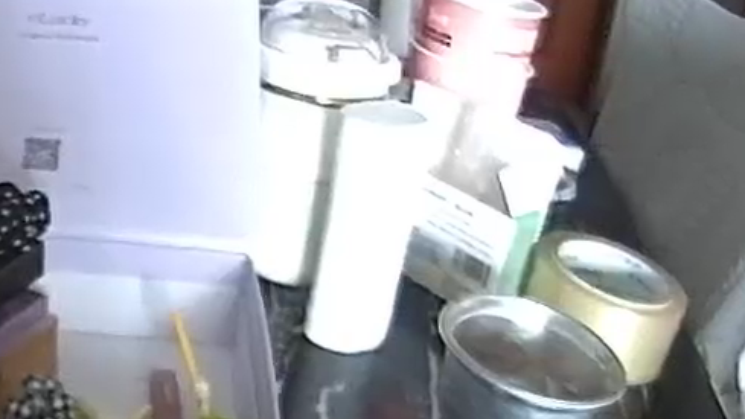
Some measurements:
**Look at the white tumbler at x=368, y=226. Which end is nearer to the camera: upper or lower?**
Upper

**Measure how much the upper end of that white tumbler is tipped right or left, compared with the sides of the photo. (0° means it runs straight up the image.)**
Right by 11 degrees

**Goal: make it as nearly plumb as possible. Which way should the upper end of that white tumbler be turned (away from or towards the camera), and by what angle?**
0 degrees

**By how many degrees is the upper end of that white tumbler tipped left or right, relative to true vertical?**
0 degrees

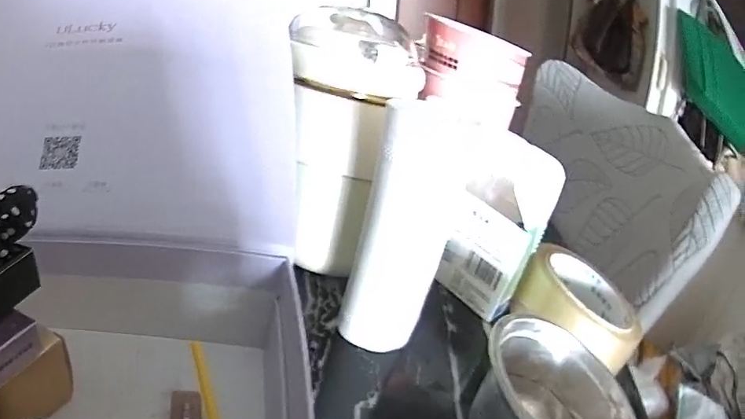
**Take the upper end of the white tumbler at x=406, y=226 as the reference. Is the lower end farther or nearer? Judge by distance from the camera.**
Farther

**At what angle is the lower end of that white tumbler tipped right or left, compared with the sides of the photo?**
Left by 14 degrees

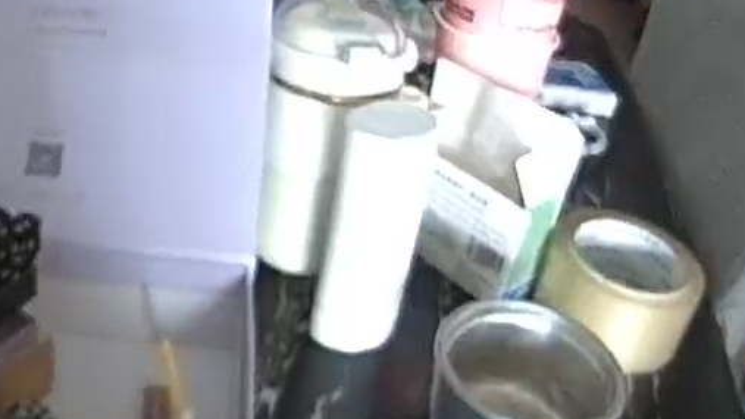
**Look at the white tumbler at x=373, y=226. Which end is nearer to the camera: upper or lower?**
Upper

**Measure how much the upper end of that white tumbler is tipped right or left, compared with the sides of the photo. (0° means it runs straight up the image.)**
Right by 11 degrees

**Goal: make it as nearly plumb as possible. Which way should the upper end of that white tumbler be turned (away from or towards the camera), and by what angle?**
Turn it towards the camera by 1 degree

